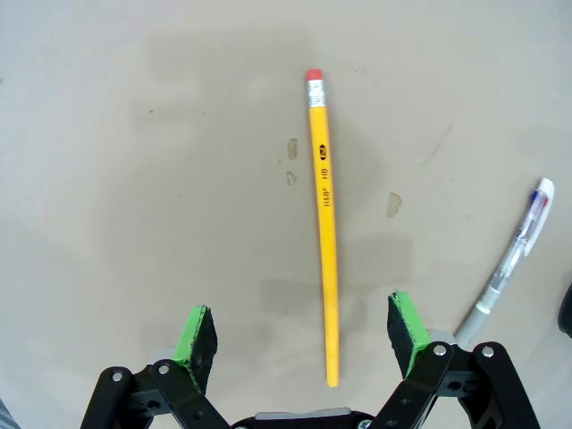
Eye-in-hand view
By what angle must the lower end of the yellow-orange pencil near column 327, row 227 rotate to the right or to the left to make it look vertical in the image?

Turn it 4° left.

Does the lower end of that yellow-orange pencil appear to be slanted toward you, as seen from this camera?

No.

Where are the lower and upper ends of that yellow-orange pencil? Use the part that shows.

column 333, row 386 and column 314, row 69

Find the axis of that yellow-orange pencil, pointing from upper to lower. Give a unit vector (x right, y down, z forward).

[0.10, 0.95, 0.30]

